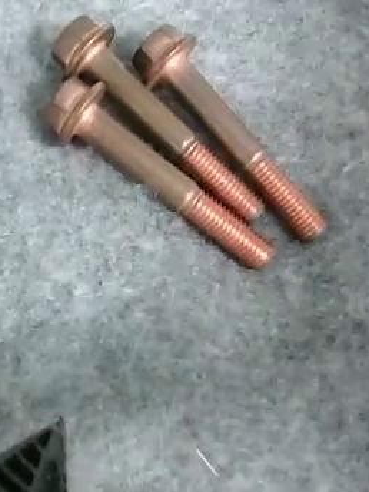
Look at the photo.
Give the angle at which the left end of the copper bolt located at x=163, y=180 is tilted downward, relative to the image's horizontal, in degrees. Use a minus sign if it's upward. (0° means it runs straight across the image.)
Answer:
-38
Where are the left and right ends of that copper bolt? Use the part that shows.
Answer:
x=54, y=95 and x=269, y=261
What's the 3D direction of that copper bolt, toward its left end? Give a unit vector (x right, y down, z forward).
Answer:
x=-0.79, y=-0.60, z=-0.10
